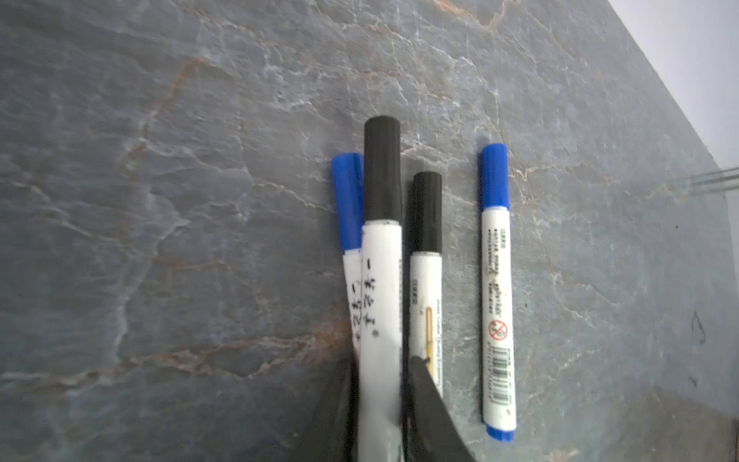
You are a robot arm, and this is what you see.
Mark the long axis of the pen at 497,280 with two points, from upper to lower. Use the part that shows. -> 495,143 and 499,440
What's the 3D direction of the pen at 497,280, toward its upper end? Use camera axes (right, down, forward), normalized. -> [0.07, -0.98, 0.17]
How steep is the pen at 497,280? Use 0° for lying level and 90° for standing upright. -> 0°
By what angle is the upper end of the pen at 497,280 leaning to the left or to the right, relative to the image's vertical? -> 1° to the left
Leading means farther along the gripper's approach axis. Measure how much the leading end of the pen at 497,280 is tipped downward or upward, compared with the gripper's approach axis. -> 53° upward
